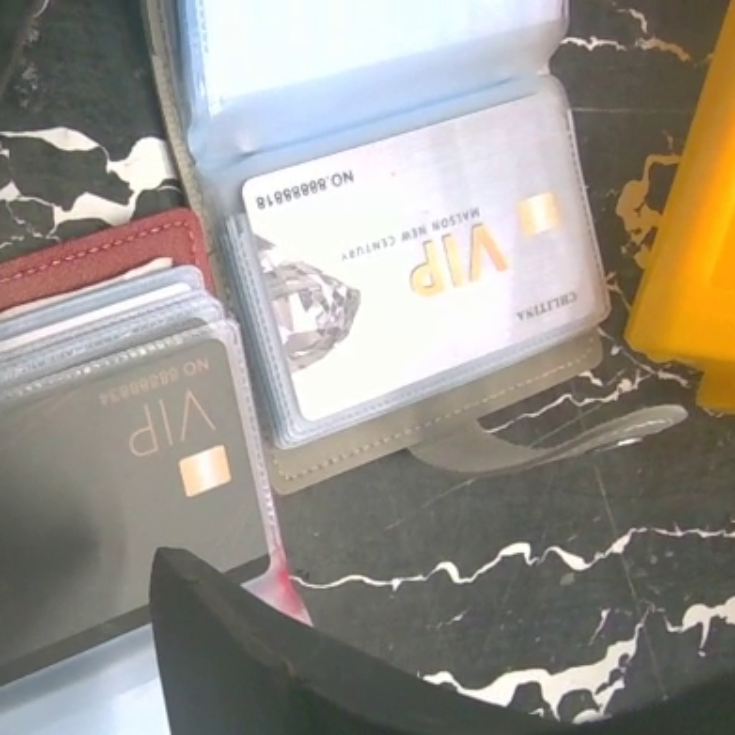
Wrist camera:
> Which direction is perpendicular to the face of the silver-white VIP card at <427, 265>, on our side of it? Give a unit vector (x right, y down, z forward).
(0.62, -0.02, -0.79)
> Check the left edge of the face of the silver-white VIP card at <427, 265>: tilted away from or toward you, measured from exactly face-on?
Toward
